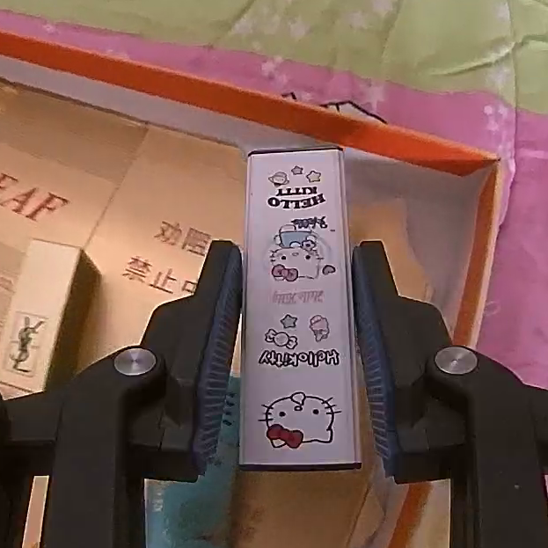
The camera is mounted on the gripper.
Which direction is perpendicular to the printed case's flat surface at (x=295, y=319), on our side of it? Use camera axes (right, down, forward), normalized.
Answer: (-0.11, -0.34, -0.93)
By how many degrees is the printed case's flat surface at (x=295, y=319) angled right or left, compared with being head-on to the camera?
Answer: left by 4 degrees
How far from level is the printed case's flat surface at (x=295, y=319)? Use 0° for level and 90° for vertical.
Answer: 4 degrees
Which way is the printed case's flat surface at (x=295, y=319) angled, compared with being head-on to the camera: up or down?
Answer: up
